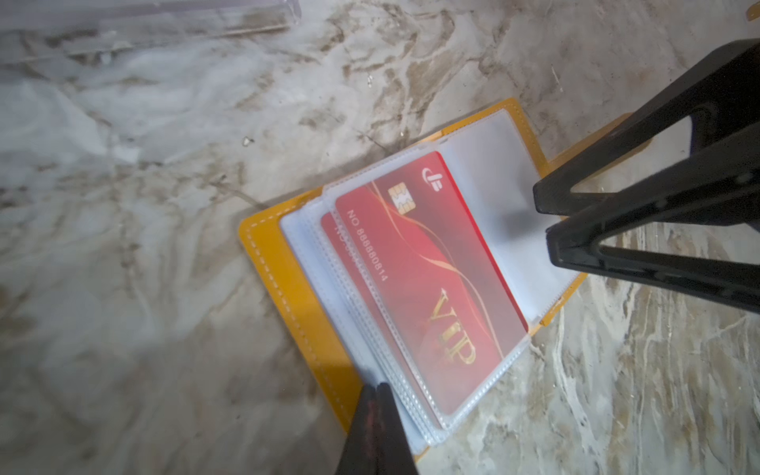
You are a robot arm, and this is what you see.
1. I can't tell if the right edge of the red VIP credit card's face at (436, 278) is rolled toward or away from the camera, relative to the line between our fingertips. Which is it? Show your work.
Normal (right, down, forward): (0.37, -0.20, -0.91)
Line between the fingertips: (1.00, 0.00, 0.03)
Result: Away from the camera.
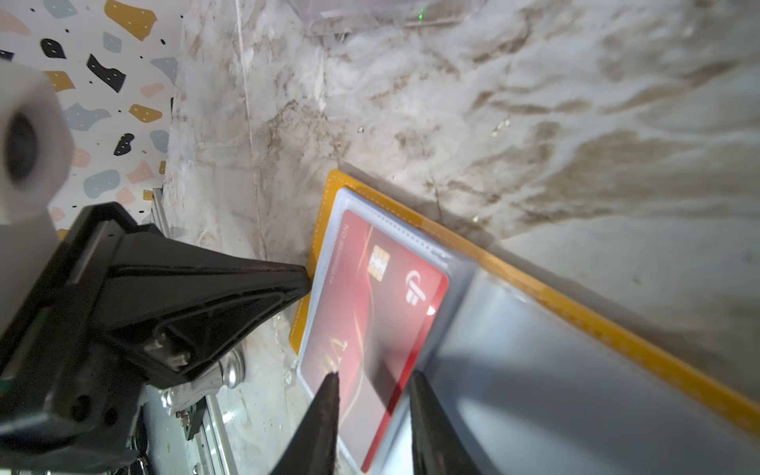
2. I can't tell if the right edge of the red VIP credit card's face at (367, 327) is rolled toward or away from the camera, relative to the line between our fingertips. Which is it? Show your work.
Normal (right, down, forward): (-0.67, 0.00, -0.74)
Line between the fingertips: (1.00, 0.00, 0.03)
Result: Toward the camera.
